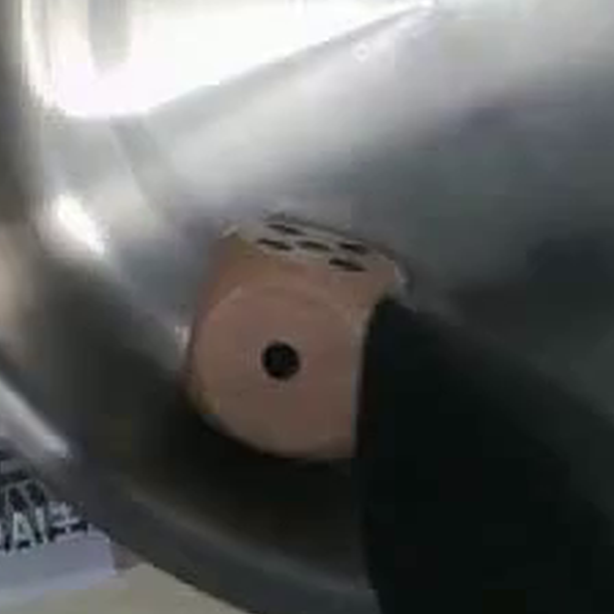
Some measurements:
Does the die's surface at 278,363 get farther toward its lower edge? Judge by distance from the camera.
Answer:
yes
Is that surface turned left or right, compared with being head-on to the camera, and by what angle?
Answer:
left by 8°
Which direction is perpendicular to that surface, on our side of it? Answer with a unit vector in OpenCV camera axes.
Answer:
x=-0.11, y=0.23, z=-0.97
